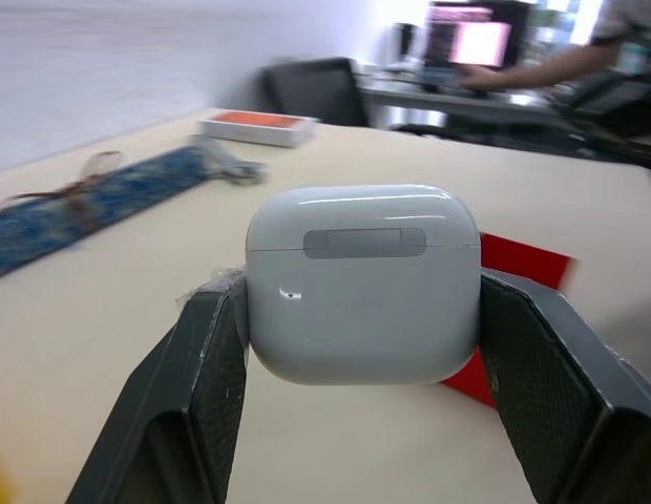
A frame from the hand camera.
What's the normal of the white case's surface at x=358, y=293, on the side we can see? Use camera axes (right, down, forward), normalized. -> (-0.07, 0.02, -1.00)
